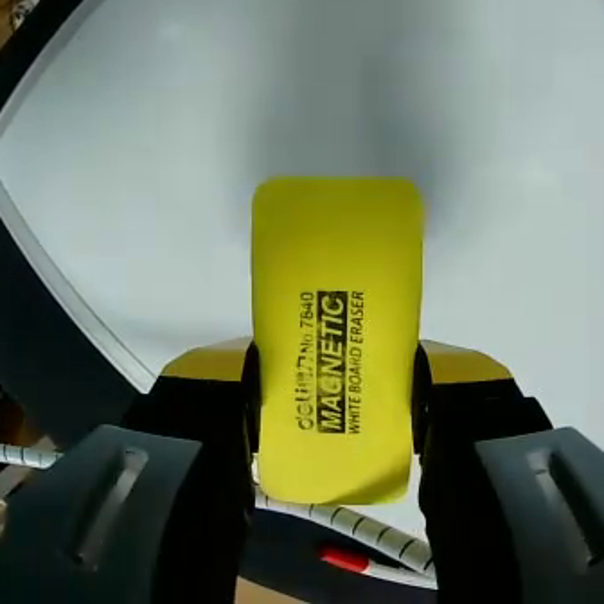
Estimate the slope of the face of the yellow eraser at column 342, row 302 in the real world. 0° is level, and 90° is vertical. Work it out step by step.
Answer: Normal (right, down, forward): (-0.08, 0.12, -0.99)
Up: (-0.07, 0.27, -0.96)
Result: 9 degrees.
